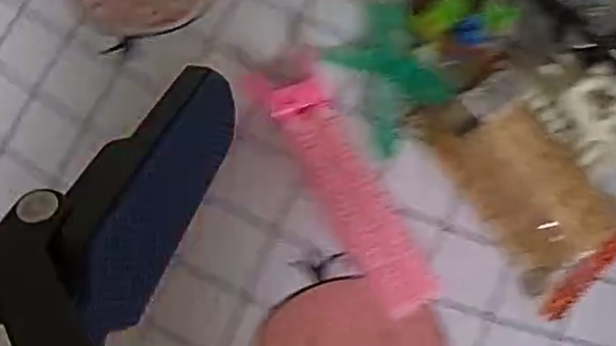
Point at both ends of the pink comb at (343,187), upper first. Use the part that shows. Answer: (275,60) and (419,308)
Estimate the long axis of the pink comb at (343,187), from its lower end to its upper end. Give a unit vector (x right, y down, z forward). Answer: [-0.46, -0.88, 0.14]
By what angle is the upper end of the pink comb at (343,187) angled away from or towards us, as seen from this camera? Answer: away by 6 degrees
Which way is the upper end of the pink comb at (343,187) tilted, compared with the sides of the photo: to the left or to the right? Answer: left
